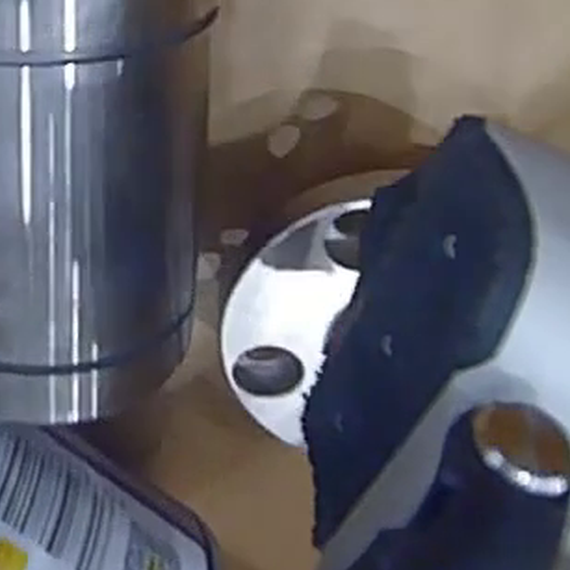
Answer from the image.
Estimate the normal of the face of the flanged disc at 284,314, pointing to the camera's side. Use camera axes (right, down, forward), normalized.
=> [0.04, 0.49, -0.87]
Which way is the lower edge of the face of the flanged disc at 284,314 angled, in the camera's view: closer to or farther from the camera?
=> Farther
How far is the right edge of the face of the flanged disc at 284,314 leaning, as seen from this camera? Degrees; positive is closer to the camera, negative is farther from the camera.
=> -3
